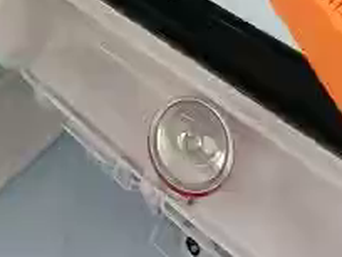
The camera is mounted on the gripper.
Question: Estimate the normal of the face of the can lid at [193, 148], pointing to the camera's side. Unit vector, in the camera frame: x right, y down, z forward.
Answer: (-0.02, -0.06, -1.00)

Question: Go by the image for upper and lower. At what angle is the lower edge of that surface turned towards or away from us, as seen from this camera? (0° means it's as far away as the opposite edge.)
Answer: Towards us by 2°

